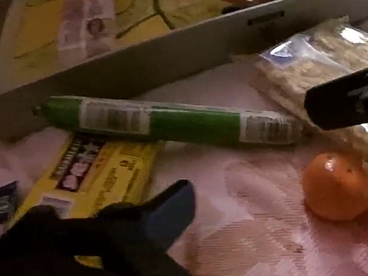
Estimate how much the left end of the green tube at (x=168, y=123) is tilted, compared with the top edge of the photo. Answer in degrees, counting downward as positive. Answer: -5
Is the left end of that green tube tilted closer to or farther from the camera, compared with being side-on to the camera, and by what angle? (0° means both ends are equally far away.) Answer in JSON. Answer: {"direction": "farther", "degrees": 3}
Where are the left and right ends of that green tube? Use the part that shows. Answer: (x=37, y=109) and (x=301, y=133)
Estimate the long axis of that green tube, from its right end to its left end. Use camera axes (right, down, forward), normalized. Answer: x=-1.00, y=-0.08, z=0.01
